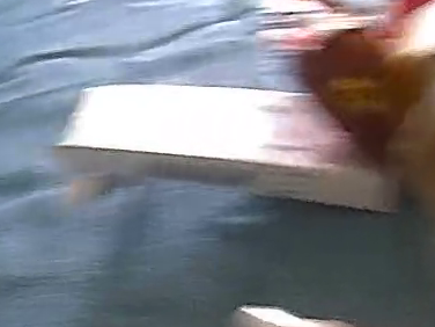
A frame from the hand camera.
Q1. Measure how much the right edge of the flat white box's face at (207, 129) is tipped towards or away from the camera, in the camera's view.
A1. 1 deg away

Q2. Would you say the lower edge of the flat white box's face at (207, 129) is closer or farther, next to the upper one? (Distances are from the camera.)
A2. Closer

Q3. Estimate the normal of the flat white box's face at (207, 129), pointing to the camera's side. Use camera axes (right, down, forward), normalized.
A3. x=0.03, y=-0.81, z=-0.59

